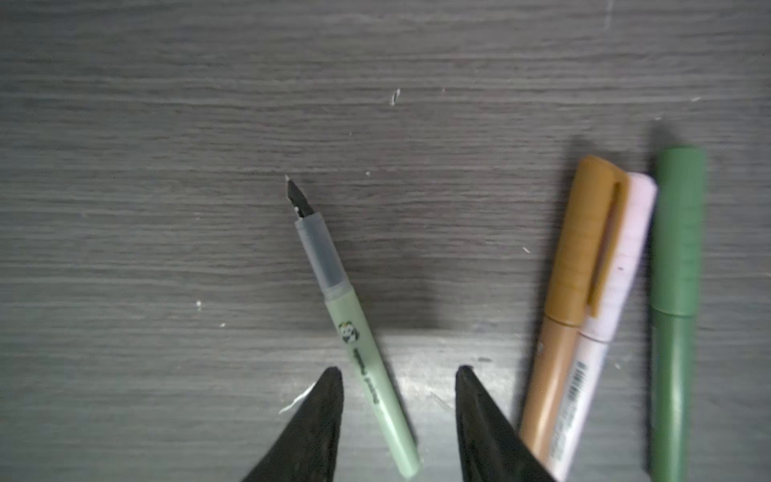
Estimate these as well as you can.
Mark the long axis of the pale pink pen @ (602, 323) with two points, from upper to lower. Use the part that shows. (652, 174) and (550, 475)
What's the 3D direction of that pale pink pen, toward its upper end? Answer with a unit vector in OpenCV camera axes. (0.21, -0.96, -0.20)
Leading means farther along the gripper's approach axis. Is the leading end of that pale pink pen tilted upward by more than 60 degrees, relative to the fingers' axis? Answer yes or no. yes
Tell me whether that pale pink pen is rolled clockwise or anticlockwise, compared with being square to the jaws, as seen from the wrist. clockwise
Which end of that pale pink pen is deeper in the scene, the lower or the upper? the lower end
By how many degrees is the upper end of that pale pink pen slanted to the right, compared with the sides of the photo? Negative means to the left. 19
